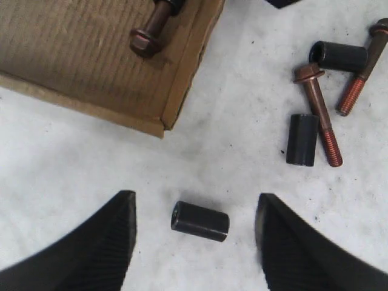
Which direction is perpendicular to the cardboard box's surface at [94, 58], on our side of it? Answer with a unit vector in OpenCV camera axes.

(0.23, 0.08, -0.97)

